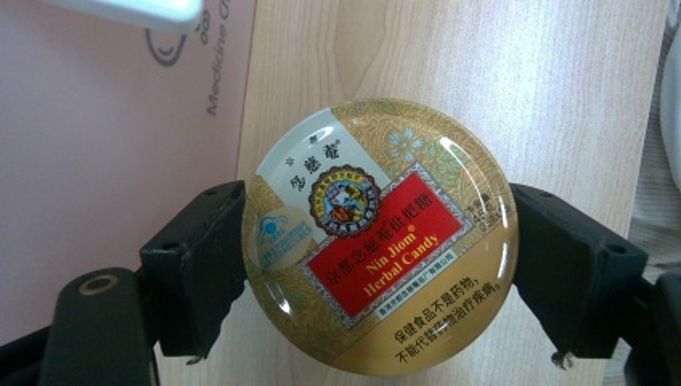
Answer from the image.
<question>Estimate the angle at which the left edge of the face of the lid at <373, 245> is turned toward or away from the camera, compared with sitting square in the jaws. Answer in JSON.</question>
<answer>{"direction": "away", "degrees": 5}</answer>
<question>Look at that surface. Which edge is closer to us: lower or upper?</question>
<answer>upper</answer>
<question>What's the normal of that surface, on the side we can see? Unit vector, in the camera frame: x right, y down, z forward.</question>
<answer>(-0.09, 0.08, -0.99)</answer>
